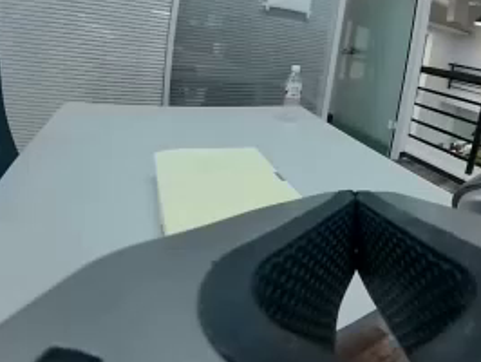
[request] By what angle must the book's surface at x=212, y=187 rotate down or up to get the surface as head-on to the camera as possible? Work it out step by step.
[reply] Normal (right, down, forward): x=0.04, y=-0.87, z=-0.50
Result: Turn it 59° down
